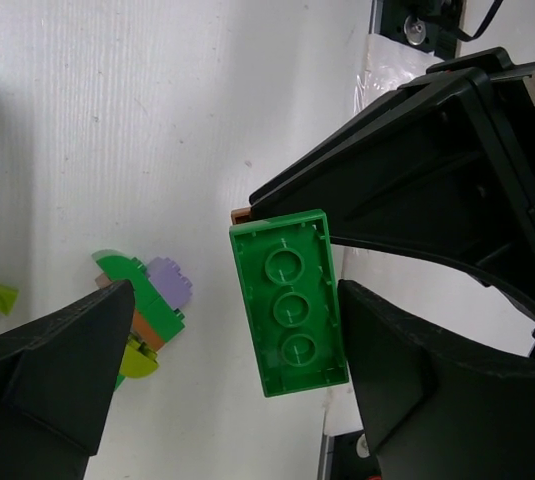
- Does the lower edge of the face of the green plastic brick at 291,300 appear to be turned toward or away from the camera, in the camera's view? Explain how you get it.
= Normal (right, down, forward): x=-0.01, y=0.22, z=-0.98
Result: away from the camera
